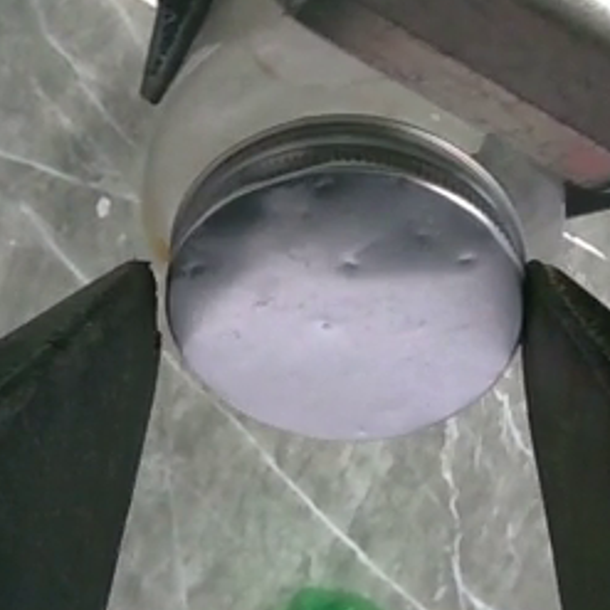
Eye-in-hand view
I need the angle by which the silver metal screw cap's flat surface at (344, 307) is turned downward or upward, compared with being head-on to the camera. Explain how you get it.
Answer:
Normal (right, down, forward): [-0.05, 0.59, -0.80]
Result: 37° down
